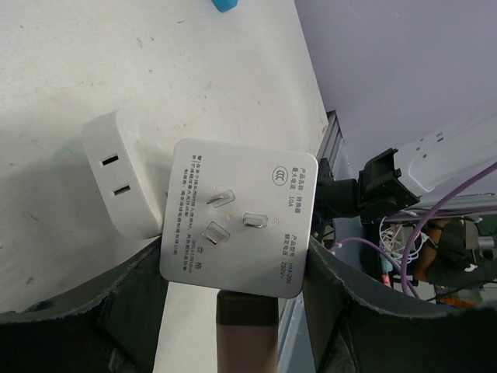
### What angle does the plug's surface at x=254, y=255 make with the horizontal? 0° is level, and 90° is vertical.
63 degrees

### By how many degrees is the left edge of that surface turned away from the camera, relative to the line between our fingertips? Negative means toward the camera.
3

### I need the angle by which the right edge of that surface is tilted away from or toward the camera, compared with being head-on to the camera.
2 degrees toward the camera

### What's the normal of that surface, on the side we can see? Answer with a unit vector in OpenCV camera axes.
(-0.06, -0.03, -1.00)

